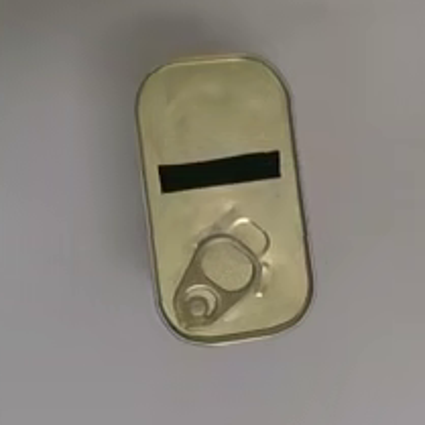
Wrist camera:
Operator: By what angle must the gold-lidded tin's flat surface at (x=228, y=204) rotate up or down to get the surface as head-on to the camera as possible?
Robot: Turn it down by 4°.
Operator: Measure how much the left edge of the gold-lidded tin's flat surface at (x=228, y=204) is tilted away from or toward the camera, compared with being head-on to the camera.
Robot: Toward by 4°.
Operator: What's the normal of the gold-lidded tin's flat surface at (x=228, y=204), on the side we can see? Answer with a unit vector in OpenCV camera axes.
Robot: (0.05, -0.05, -1.00)
